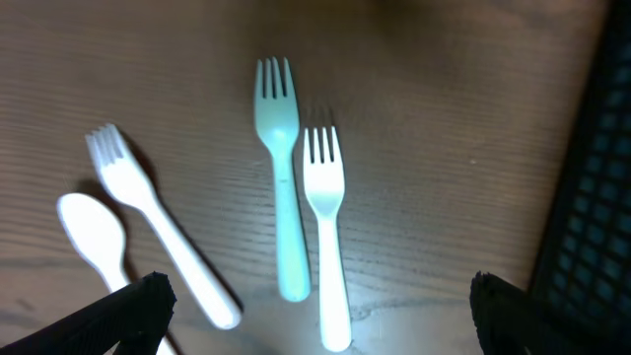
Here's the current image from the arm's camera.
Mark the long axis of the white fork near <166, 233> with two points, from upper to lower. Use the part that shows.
<92, 131> and <235, 326>
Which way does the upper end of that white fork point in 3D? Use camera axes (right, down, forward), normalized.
(-0.49, -0.84, -0.21)
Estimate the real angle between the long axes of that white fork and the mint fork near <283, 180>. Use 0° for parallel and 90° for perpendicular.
25°.
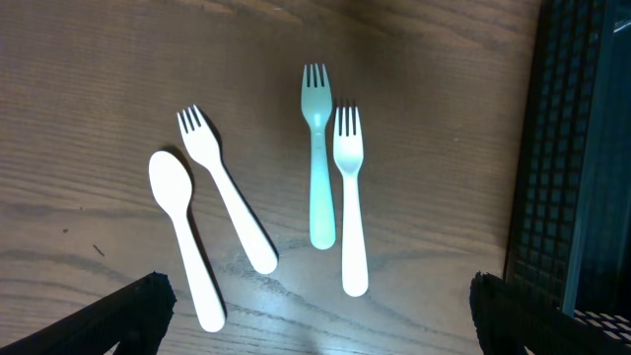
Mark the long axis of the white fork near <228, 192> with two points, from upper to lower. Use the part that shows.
<183, 109> and <271, 271>
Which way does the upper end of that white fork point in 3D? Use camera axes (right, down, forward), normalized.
(-0.47, -0.88, -0.03)
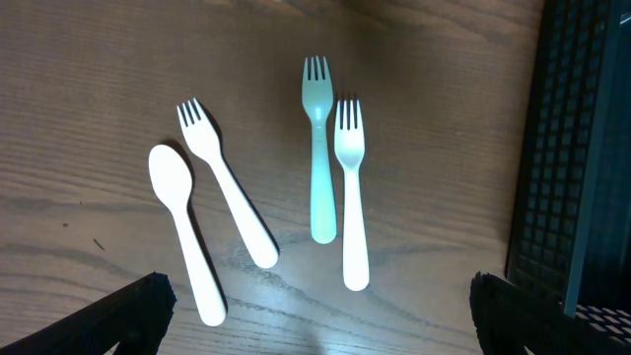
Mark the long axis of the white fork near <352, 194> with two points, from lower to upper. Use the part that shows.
<357, 290> and <347, 100>
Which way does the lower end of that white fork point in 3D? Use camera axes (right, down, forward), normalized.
(0.06, 1.00, 0.04)
